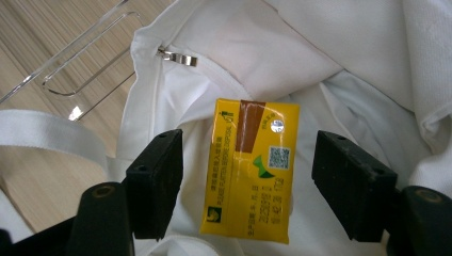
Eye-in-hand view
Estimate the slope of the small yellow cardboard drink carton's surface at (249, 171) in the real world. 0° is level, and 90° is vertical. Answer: 1 degree
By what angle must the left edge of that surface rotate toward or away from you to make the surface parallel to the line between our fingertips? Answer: Turn it 4 degrees toward me
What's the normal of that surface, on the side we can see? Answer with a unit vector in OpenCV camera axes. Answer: [-0.07, -0.13, -0.99]
